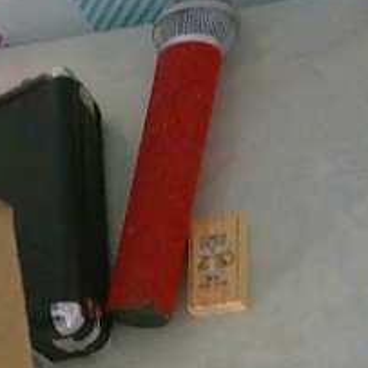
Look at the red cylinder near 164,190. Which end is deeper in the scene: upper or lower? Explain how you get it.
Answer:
Ends: lower 138,325; upper 192,40
Axis, upper to lower (right, down, forward): [-0.11, 0.88, -0.46]
Result: Upper
